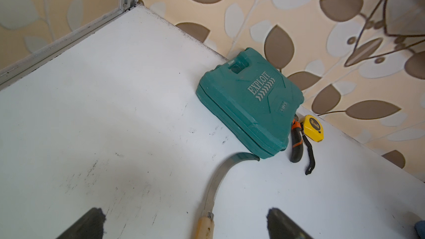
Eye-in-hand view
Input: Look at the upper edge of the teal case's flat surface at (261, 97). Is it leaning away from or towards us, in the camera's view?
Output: Away from us
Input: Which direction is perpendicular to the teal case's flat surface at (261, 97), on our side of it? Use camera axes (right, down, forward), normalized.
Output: x=0.47, y=-0.55, z=-0.69
